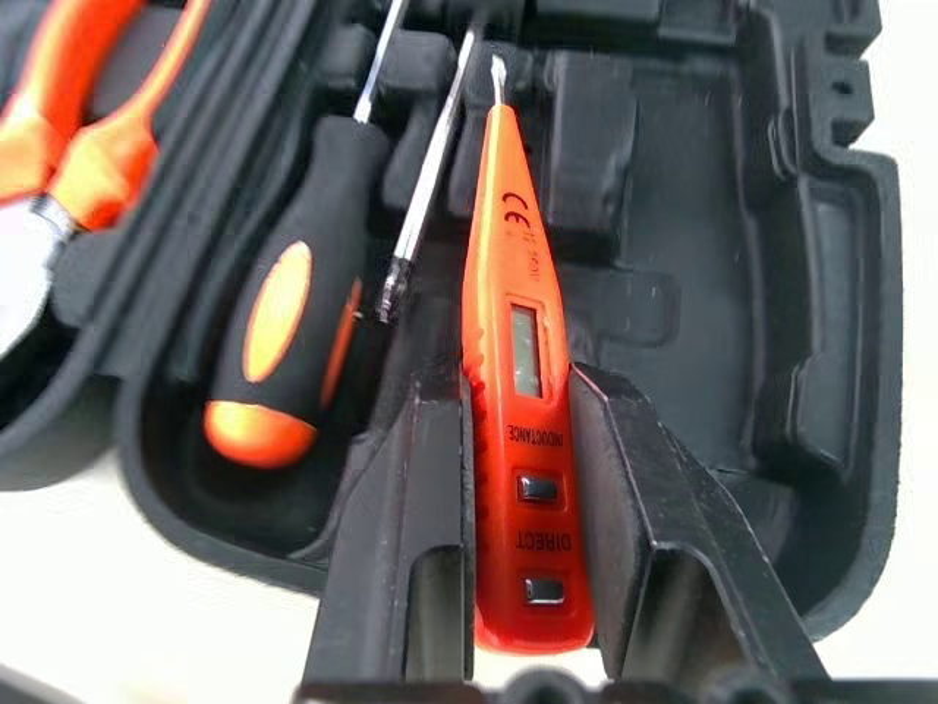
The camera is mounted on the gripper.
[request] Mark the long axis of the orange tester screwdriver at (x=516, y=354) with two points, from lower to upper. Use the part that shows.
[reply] (x=536, y=653) and (x=494, y=56)
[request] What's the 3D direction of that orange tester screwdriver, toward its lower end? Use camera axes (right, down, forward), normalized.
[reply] [0.02, 0.87, -0.50]
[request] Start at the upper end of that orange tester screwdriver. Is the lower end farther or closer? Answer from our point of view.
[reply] closer
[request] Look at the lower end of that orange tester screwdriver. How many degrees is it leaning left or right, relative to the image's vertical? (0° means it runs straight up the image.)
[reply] right by 4°
